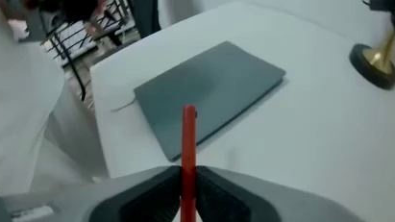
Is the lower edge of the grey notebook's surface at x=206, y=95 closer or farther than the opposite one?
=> Closer.
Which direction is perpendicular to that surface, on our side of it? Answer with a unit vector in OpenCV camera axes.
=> (-0.15, -0.56, -0.82)
